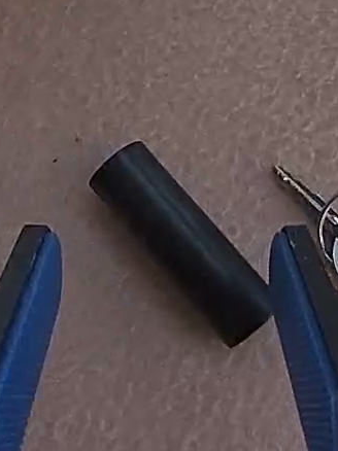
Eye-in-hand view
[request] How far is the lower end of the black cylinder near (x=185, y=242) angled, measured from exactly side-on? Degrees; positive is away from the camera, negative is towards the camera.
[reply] -5
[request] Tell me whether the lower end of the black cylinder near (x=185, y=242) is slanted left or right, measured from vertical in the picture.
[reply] Right.
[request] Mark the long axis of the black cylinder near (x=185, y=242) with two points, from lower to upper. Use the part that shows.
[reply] (x=256, y=329) and (x=115, y=153)
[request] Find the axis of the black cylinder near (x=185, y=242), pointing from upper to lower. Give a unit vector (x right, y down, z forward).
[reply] (0.61, 0.78, -0.11)
